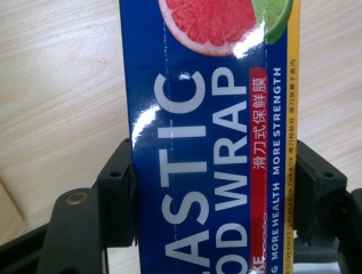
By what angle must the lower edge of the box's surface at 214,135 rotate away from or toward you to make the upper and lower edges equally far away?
Turn it toward me by 7 degrees.
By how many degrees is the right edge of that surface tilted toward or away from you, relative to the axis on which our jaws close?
Away by 1 degree.
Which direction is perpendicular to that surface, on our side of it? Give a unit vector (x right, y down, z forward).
[0.01, 0.13, -0.99]
